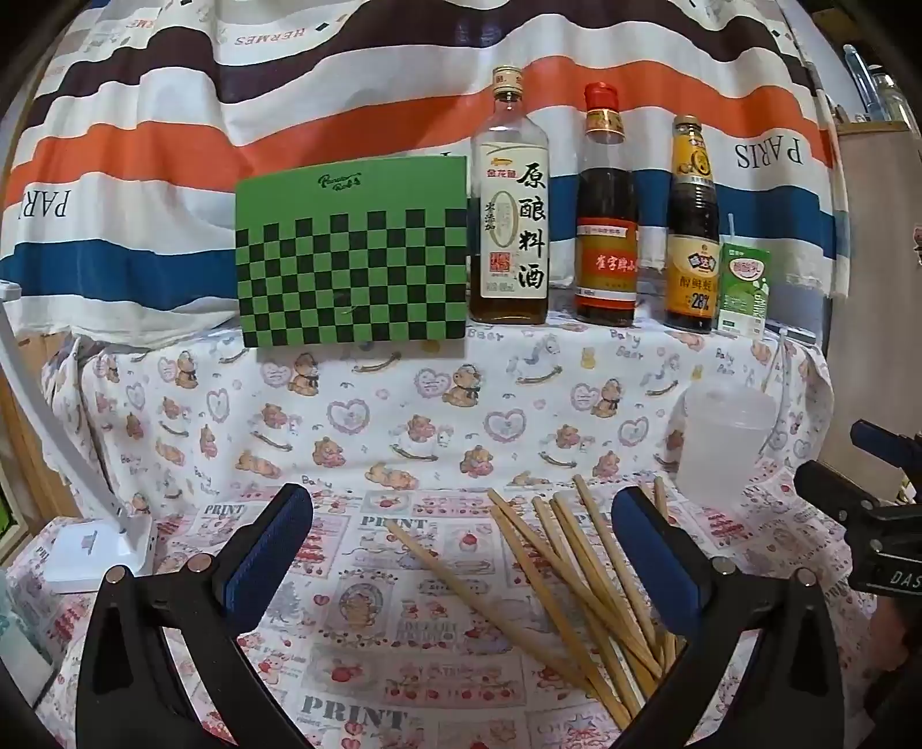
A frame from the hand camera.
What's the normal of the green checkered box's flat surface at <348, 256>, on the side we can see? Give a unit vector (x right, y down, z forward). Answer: x=0.08, y=0.34, z=-0.94
